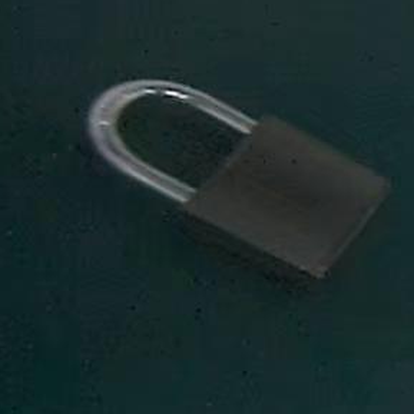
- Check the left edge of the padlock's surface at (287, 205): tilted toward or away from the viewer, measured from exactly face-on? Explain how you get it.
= Normal (right, down, forward): (0.20, -0.35, -0.92)
Result: Toward
